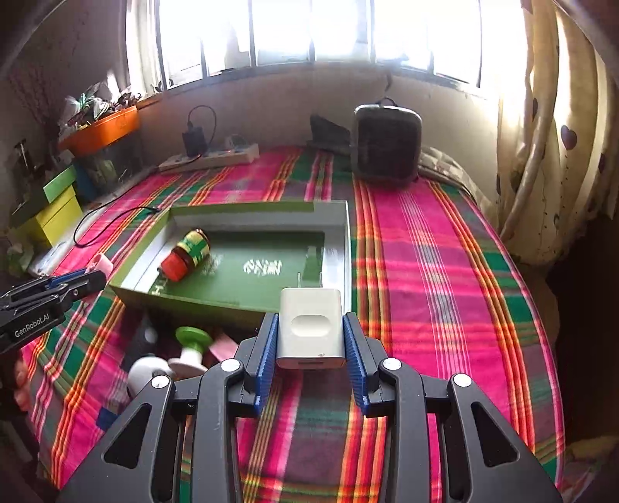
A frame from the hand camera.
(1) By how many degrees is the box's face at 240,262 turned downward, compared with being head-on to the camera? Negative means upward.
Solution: -46
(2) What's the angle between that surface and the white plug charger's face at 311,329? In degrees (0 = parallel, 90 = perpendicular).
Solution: 6 deg
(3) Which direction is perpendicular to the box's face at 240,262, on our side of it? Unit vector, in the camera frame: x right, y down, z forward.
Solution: (-0.04, -0.73, -0.69)
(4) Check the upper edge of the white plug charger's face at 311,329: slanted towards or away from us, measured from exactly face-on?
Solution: Away
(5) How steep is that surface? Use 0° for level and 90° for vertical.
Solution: 7 deg
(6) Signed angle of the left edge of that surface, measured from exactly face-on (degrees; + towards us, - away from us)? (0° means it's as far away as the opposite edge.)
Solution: 0
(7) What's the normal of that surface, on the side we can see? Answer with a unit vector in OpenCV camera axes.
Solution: (-0.01, -0.66, -0.75)
